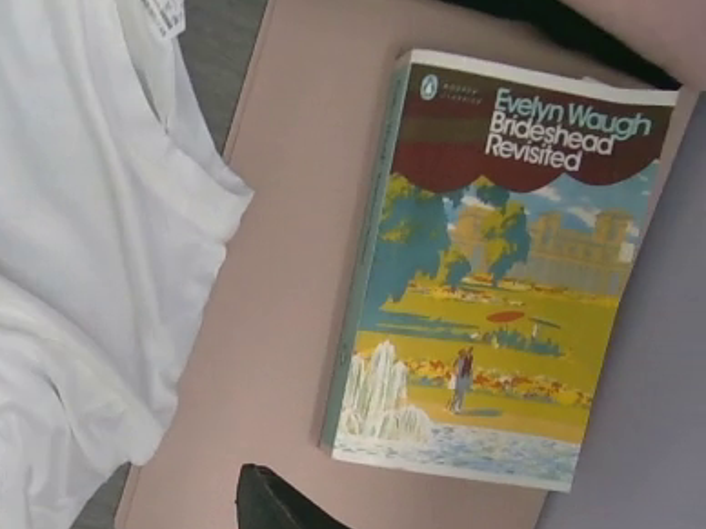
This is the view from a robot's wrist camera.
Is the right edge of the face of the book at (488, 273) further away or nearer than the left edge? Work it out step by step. Normal (right, down, forward): [0.36, -0.01, -0.93]
Result: Further away.
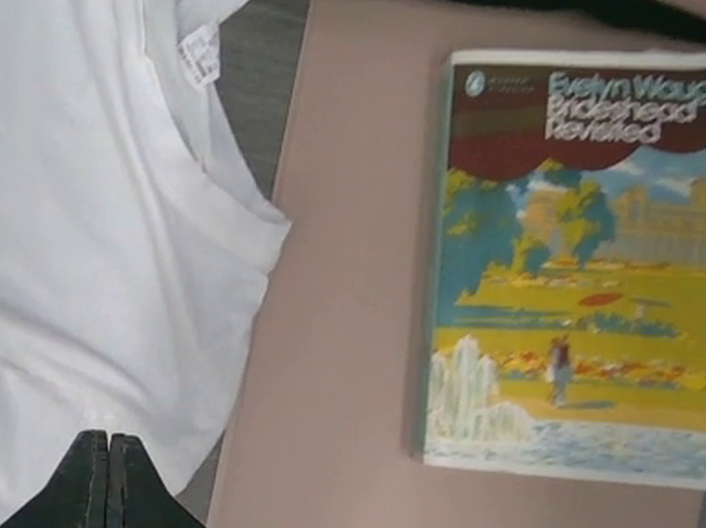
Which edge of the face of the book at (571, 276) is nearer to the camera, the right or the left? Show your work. Normal (right, down, forward): [0.17, -0.14, -0.98]
Result: Left.
